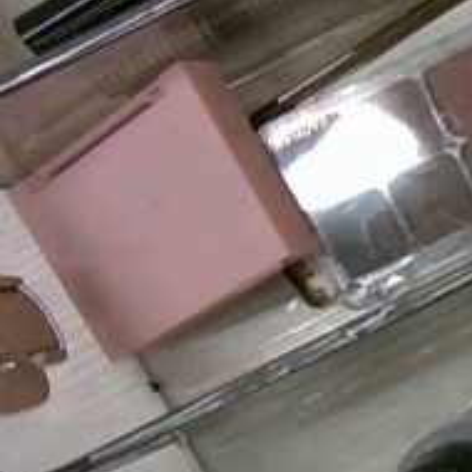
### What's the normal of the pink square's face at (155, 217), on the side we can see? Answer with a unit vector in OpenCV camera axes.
[-0.64, 0.17, -0.75]

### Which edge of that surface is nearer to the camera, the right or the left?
The right edge.

